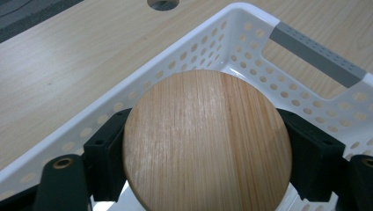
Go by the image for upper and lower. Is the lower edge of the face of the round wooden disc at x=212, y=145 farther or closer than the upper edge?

Closer

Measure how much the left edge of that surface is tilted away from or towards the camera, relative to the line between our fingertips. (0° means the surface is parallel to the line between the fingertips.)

2° towards the camera

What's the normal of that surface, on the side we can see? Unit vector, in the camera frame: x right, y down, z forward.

[0.03, -0.48, -0.88]

